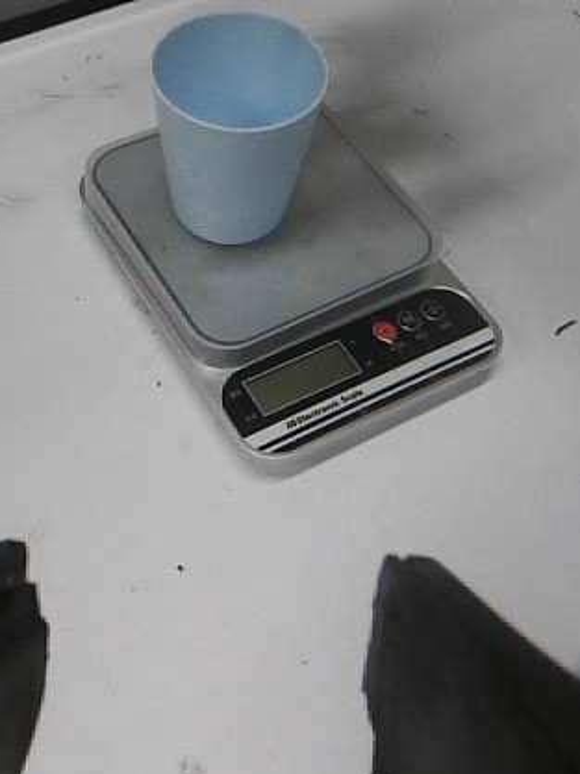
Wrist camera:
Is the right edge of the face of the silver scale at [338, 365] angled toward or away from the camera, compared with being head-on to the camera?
Away.

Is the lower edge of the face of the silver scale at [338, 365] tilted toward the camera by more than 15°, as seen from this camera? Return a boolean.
True

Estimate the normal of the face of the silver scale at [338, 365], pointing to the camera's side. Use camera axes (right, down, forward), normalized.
[0.17, -0.45, -0.87]

